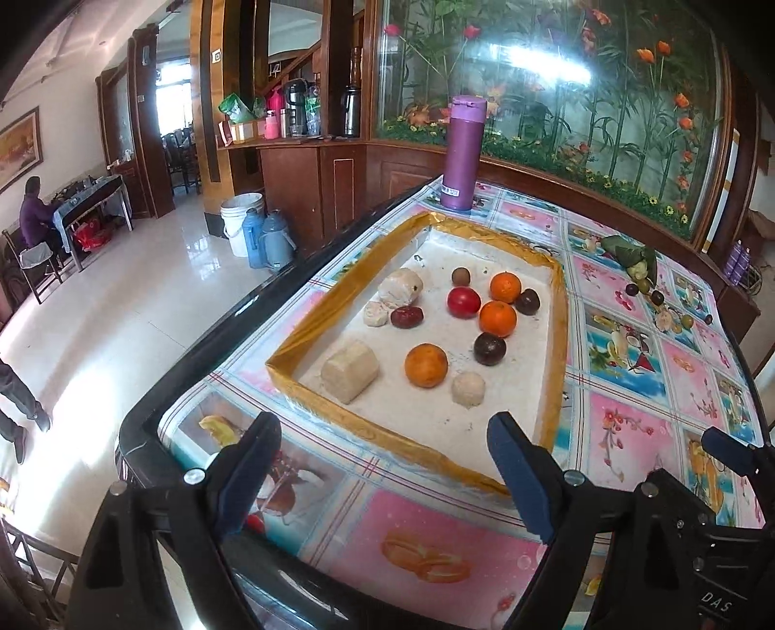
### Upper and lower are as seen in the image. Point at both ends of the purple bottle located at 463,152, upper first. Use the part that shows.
471,95 and 454,210

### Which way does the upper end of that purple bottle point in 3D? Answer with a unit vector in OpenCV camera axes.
x=0.07, y=-0.77, z=-0.63

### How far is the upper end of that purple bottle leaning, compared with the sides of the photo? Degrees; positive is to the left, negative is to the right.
-8

